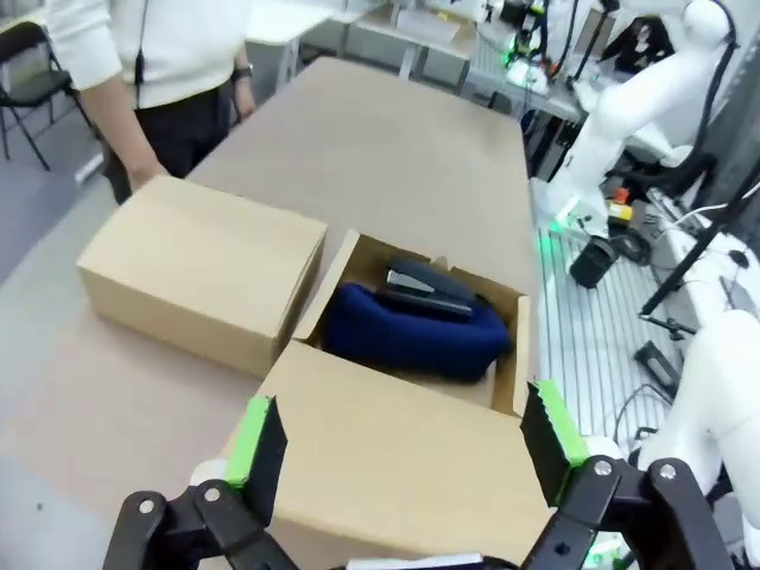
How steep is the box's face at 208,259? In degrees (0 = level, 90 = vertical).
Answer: 1°.
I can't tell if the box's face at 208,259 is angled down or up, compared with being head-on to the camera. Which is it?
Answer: Up.
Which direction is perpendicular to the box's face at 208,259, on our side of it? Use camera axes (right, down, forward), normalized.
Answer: (0.25, -0.63, -0.74)
